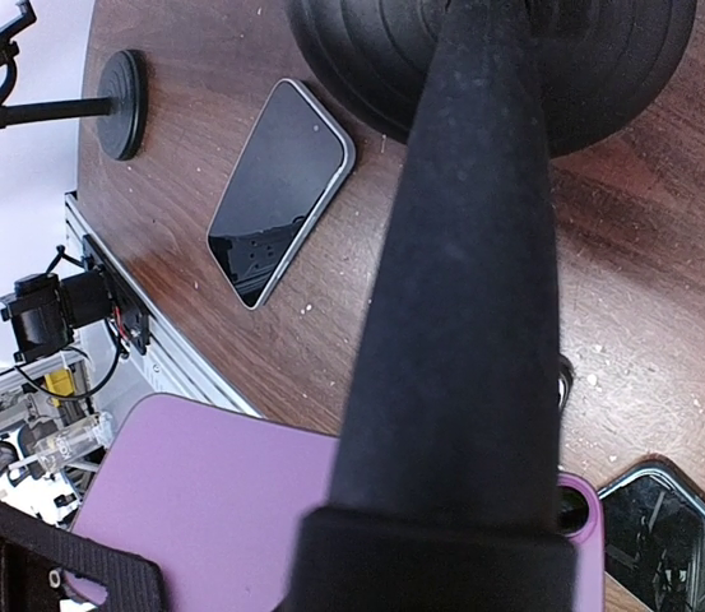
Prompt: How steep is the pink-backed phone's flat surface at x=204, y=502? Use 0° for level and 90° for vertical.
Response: 71 deg

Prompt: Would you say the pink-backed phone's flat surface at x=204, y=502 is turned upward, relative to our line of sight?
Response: Yep

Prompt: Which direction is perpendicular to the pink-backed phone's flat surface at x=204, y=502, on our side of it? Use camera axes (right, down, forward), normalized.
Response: x=0.01, y=-0.68, z=-0.73

